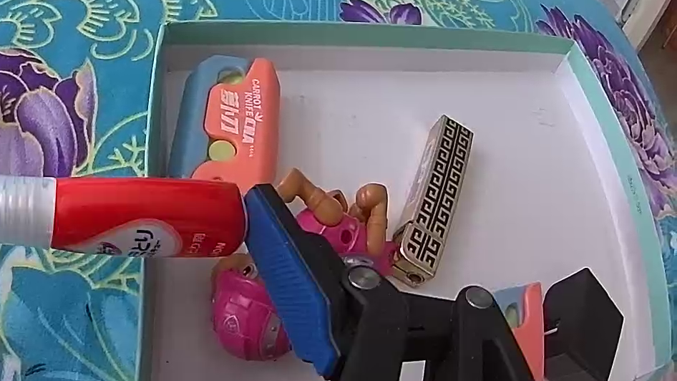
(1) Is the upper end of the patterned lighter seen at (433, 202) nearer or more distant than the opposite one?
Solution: More distant.
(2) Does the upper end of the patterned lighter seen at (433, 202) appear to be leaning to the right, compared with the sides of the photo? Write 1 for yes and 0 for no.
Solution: 1
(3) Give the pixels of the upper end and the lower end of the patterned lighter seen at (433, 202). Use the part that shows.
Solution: (454, 117) and (405, 283)
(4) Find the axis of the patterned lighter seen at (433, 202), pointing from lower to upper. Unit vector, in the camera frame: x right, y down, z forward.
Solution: (0.36, -0.74, 0.56)
